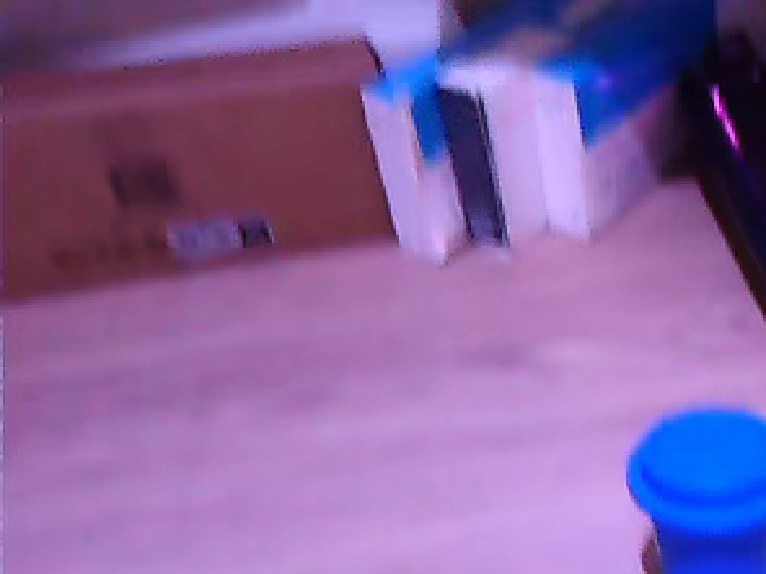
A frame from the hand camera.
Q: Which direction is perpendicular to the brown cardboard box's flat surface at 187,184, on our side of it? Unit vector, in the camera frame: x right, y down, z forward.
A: [0.11, 0.49, -0.87]
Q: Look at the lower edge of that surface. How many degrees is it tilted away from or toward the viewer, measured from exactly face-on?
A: Away by 26°
